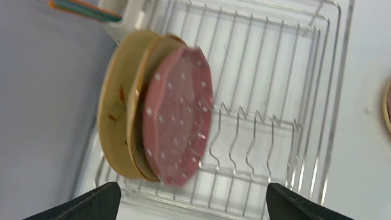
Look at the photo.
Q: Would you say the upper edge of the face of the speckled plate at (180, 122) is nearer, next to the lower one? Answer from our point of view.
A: Yes.
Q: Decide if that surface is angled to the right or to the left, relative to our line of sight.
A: To the right.
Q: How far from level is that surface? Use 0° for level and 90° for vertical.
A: 79 degrees.
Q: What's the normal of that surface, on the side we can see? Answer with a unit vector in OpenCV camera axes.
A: [0.94, 0.14, -0.30]
